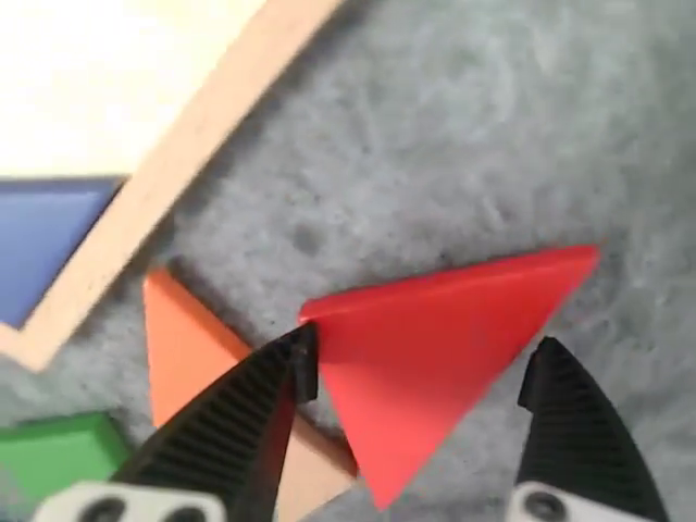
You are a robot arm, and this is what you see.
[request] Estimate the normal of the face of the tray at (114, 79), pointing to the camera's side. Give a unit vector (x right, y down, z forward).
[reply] x=-0.08, y=0.46, z=-0.88
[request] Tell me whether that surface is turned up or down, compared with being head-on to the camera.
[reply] down
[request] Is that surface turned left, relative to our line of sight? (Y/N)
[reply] Y
